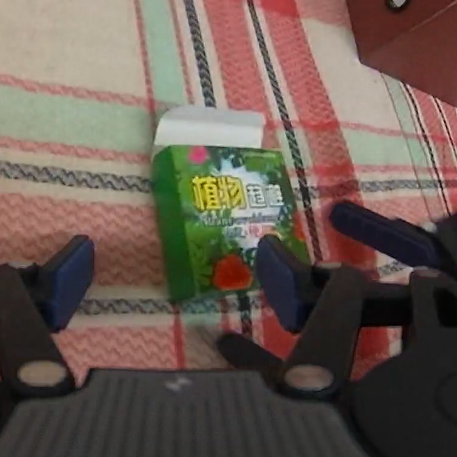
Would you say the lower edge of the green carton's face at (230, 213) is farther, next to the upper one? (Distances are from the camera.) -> Nope.
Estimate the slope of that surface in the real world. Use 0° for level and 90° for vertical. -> 5°.
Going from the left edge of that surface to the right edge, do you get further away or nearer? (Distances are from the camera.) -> Further away.
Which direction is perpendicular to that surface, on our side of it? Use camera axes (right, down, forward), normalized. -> [0.48, -0.29, -0.83]
